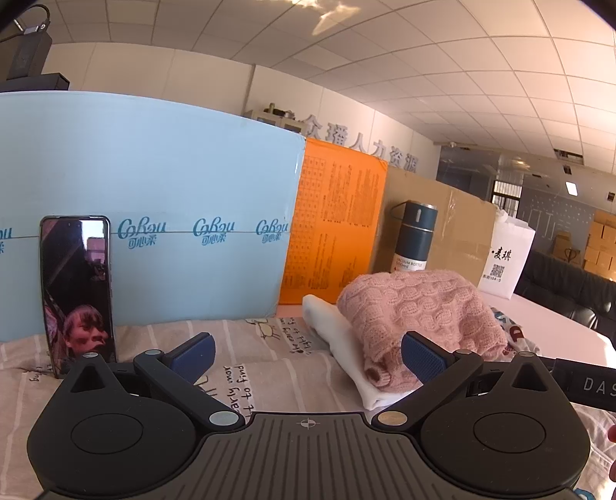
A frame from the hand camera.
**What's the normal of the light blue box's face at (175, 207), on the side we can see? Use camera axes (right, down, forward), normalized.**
[0.69, 0.24, -0.68]

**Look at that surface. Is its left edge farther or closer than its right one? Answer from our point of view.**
closer

